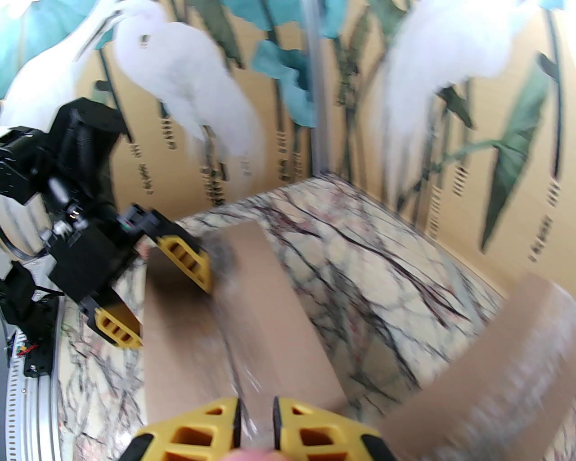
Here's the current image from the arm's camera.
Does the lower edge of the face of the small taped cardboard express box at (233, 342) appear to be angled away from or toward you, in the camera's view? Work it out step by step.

Normal (right, down, forward): [-0.04, -0.79, -0.61]
Result: toward

